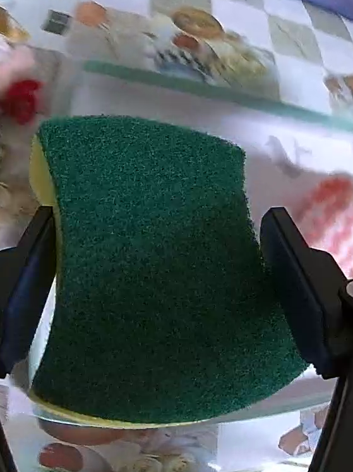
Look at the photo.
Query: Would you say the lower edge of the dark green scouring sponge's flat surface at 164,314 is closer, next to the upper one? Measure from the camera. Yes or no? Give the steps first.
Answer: Normal (right, down, forward): (0.25, -0.41, -0.88)
Result: yes
